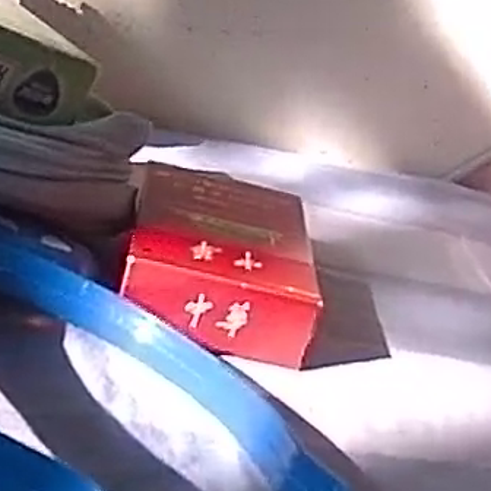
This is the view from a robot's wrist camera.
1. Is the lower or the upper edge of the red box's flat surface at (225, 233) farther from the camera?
upper
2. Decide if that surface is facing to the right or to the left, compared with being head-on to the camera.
right
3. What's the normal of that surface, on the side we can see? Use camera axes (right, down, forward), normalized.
x=0.27, y=-0.89, z=-0.36
